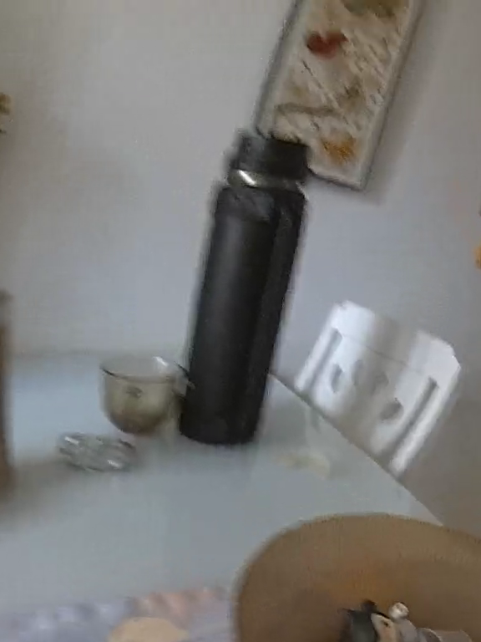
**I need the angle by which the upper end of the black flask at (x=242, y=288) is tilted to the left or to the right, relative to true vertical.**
0 degrees

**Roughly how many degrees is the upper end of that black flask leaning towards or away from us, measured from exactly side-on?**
towards by 5 degrees

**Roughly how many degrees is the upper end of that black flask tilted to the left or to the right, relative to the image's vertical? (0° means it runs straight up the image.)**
right by 11 degrees

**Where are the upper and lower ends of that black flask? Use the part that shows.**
(x=276, y=136) and (x=216, y=444)

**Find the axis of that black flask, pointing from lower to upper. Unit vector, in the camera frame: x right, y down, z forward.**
[0.16, -0.98, -0.14]

